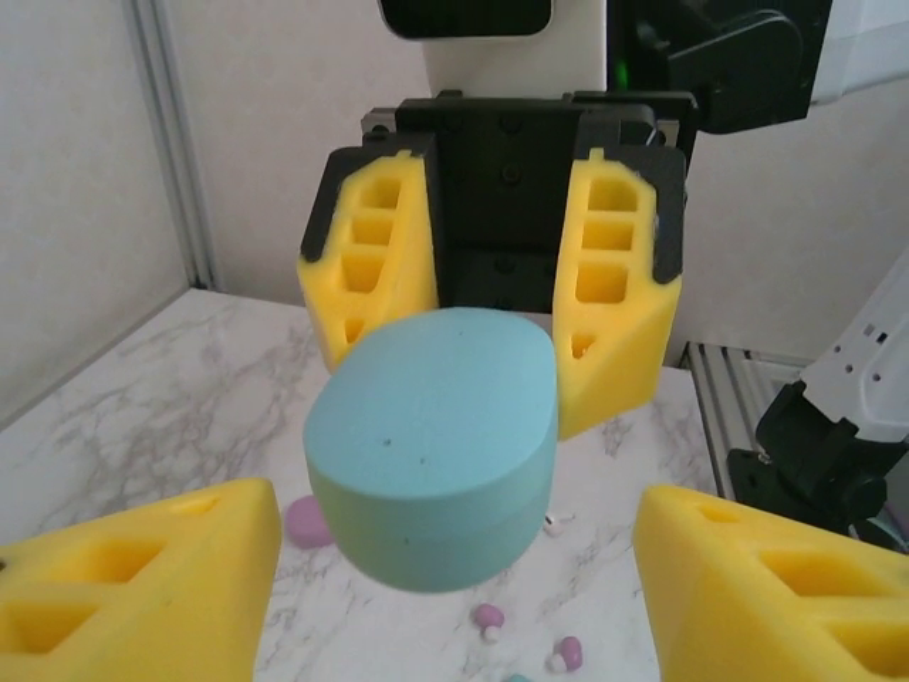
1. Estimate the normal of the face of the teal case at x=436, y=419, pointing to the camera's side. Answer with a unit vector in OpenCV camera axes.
[-0.06, -0.81, -0.59]
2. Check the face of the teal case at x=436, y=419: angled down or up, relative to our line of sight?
up
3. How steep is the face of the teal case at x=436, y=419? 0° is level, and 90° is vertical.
7 degrees
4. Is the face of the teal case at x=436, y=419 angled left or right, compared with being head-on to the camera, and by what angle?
7 degrees left
